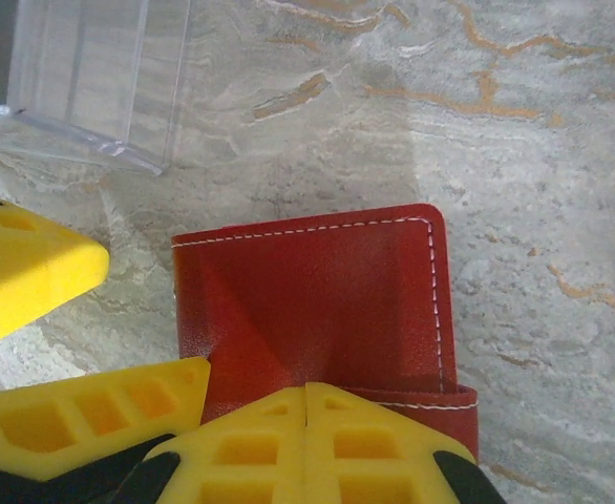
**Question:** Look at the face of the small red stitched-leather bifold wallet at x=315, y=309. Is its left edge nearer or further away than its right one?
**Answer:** Further away

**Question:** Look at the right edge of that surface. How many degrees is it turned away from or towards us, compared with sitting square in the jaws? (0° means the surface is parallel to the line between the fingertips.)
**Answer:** 25 degrees towards us

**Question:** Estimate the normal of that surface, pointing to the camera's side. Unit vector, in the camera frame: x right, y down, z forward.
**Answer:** x=-0.41, y=0.03, z=-0.91

